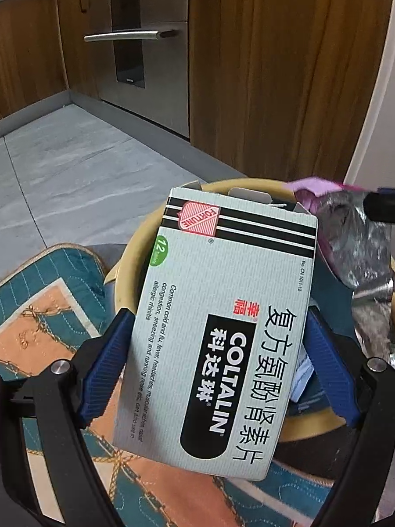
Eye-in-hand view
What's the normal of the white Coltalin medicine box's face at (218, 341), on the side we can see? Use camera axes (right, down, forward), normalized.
x=-0.07, y=-0.24, z=-0.97

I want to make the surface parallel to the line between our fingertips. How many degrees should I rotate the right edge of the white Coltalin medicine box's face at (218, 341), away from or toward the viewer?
turn it away from the viewer by 1 degree

